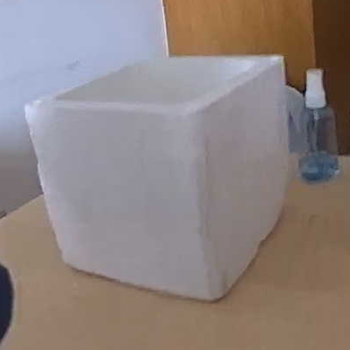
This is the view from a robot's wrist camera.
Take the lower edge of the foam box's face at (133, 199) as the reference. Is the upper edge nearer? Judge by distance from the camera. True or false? true
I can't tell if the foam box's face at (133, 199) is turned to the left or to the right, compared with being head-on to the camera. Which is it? to the left
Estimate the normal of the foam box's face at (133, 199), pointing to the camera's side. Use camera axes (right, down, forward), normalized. [-0.51, 0.40, -0.76]
